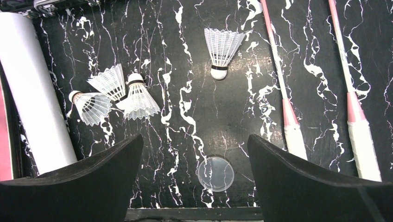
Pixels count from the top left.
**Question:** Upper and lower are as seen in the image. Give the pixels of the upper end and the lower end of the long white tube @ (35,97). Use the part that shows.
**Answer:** (9,12) and (56,169)

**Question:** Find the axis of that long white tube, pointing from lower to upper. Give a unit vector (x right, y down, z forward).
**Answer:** x=-0.24, y=-0.97, z=-0.05

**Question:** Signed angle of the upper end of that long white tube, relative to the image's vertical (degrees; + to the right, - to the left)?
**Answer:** -17

